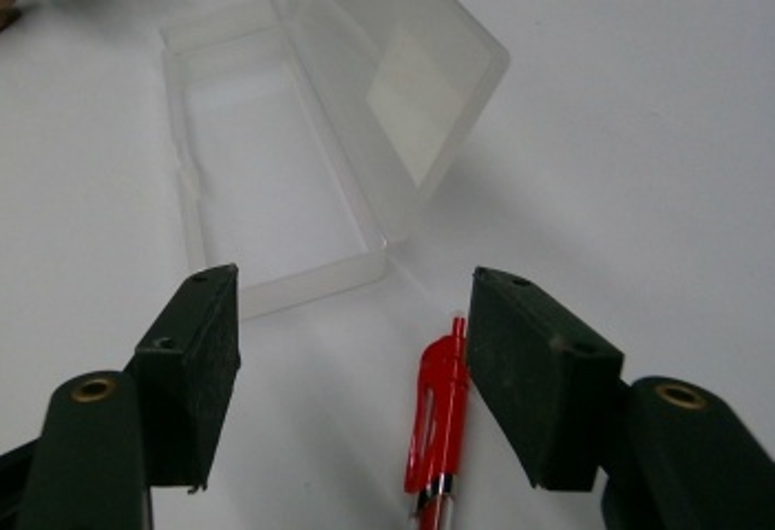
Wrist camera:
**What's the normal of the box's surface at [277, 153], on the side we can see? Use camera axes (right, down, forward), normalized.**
x=-0.01, y=-0.57, z=-0.82

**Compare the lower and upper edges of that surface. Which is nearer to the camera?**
lower

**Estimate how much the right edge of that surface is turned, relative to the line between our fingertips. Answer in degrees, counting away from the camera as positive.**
-9

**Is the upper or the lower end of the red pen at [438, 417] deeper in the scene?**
upper

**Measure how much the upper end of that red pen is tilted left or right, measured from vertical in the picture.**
7° right

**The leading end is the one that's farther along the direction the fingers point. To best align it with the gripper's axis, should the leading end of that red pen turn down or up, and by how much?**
turn it 41° down

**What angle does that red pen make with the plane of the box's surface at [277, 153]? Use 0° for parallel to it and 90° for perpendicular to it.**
1°

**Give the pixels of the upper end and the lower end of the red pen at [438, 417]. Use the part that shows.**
[452, 315] and [424, 529]

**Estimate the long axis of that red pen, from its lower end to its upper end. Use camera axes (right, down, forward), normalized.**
x=0.18, y=-0.82, z=0.55

